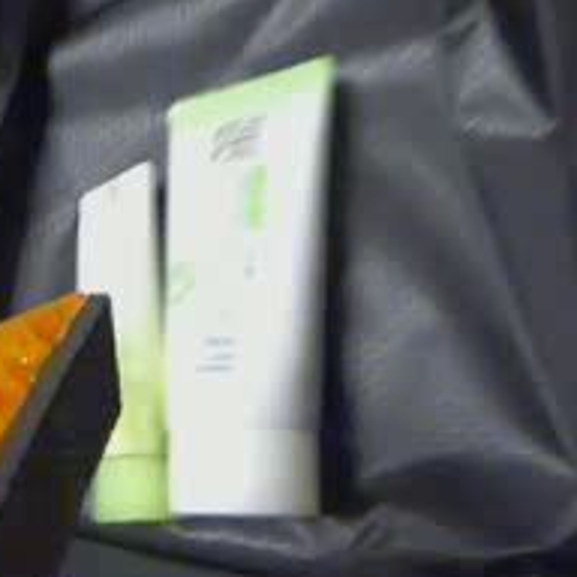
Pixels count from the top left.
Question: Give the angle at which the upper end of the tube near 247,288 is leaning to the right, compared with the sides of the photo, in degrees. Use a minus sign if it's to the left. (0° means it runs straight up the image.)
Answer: 1

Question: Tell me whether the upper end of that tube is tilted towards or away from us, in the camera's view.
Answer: Away.

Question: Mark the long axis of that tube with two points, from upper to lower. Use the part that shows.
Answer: 254,55 and 246,518

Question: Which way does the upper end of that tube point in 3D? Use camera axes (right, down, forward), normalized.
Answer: x=0.01, y=-0.98, z=0.21

